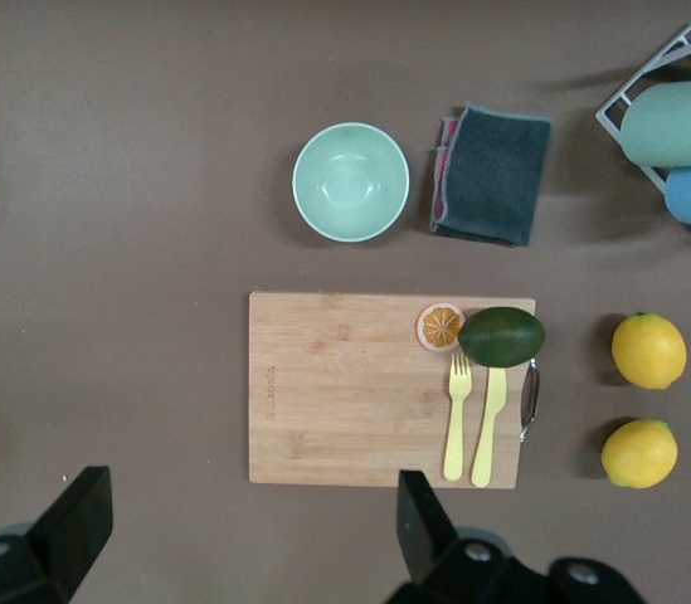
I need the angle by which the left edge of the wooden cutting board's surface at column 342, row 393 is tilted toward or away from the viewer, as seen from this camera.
4 degrees toward the viewer
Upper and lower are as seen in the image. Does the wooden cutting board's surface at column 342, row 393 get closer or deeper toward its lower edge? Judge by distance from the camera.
deeper
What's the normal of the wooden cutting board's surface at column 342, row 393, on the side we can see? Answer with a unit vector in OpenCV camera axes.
[0.07, 0.17, -0.98]
